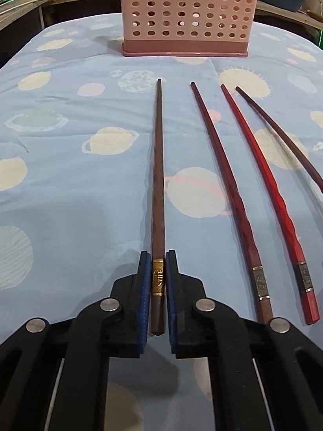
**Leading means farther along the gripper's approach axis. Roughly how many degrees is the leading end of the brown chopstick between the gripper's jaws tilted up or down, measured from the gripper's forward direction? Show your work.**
Ends: upper (158, 79); lower (157, 335)
Axis, lower to upper (right, down, forward): (0.00, -0.84, 0.54)
Fingers: (-0.03, -0.35, 0.94)
Result: up by 37 degrees

